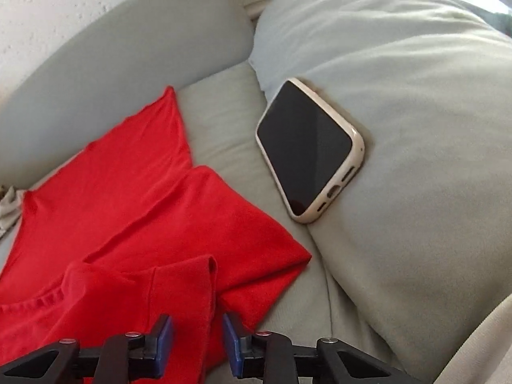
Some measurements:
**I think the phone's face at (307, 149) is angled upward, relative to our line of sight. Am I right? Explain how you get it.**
Normal (right, down, forward): (-0.84, -0.31, -0.44)
Result: yep

